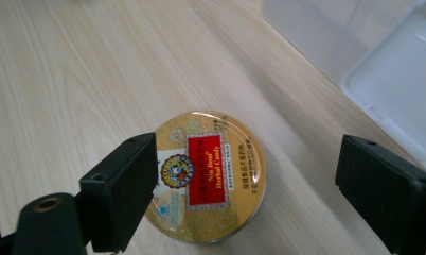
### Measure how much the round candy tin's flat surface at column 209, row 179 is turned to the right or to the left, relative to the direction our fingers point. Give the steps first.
Normal (right, down, forward): (-0.10, -0.40, -0.91)
Fingers: (0.04, -0.31, 0.95)
Result: 5° left.

